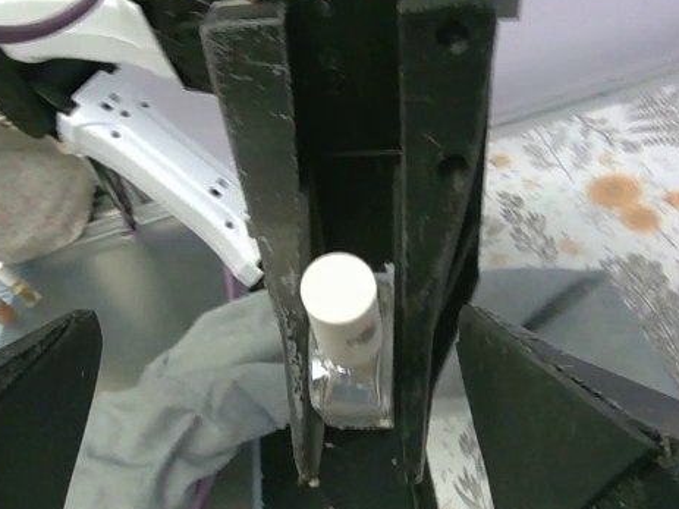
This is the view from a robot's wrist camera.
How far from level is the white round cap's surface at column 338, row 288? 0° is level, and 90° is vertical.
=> 17°
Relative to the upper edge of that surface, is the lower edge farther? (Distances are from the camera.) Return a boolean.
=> false
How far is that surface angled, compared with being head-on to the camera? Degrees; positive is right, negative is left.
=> -8
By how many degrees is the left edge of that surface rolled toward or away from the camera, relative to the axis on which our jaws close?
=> away from the camera by 11°
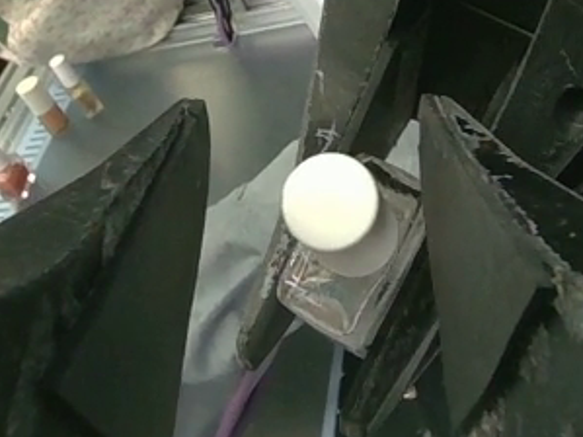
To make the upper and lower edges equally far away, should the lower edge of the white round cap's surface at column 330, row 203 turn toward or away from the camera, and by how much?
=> turn it away from the camera by 7°
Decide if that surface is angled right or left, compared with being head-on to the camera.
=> left
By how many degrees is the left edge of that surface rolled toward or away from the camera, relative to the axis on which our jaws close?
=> away from the camera by 9°
